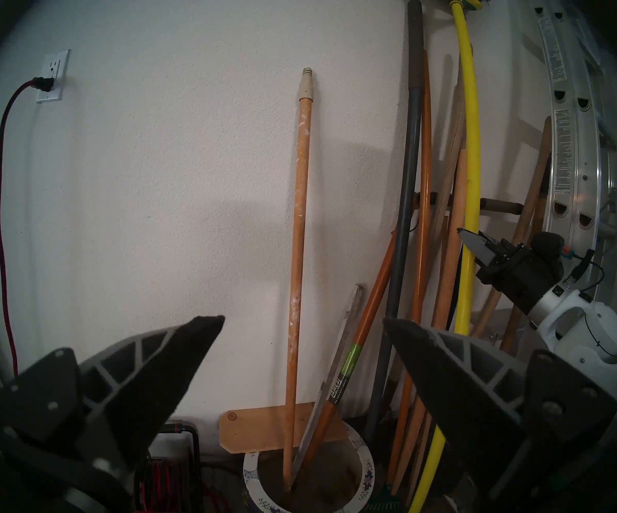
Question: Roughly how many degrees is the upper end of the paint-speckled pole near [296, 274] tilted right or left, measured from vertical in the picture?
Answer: 3° right.

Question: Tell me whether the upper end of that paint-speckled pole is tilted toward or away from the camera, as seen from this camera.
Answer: Toward.

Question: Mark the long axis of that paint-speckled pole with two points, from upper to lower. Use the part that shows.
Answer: [307, 67] and [286, 492]

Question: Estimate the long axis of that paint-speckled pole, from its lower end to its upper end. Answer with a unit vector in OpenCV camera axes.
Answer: (0.06, -0.99, -0.15)

